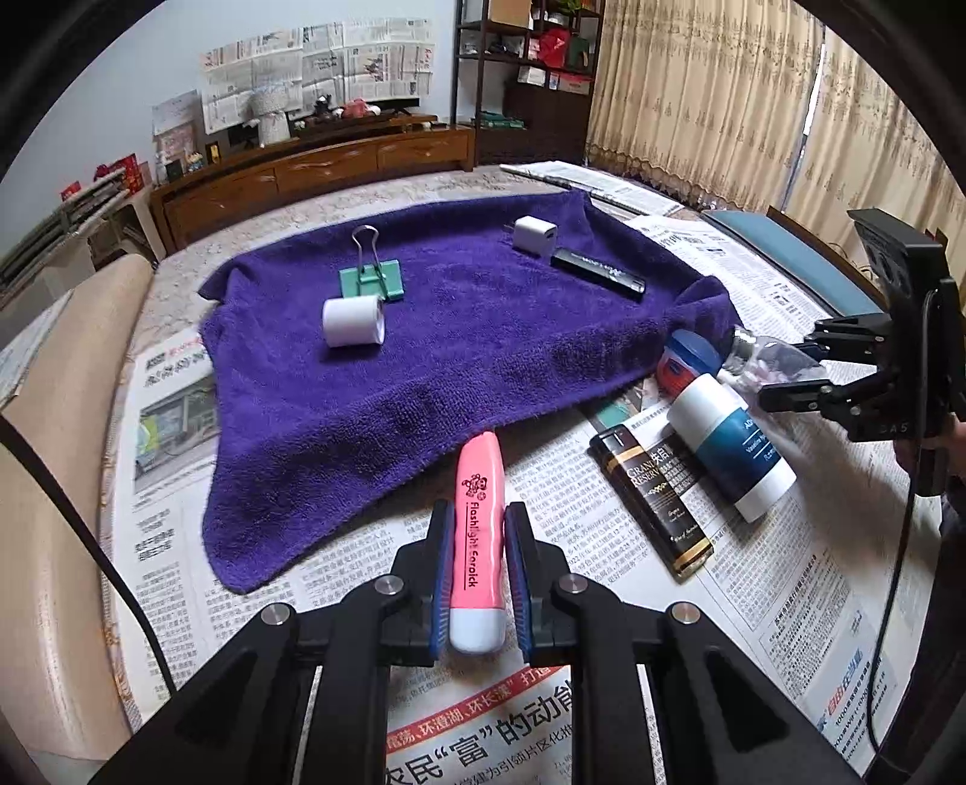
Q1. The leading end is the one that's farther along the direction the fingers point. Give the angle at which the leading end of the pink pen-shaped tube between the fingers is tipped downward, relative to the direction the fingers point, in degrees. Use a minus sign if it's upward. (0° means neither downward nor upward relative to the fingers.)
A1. -44

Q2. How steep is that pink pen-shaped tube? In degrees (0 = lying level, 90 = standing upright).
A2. 8 degrees.

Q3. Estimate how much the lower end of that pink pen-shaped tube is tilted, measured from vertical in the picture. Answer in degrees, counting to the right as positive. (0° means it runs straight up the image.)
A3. -1

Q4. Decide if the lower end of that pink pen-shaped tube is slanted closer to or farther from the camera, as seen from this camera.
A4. Closer.

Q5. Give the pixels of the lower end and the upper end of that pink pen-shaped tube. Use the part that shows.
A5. (476, 653) and (480, 431)

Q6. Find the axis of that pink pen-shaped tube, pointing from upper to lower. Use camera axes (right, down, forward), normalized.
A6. (-0.01, 0.82, -0.57)

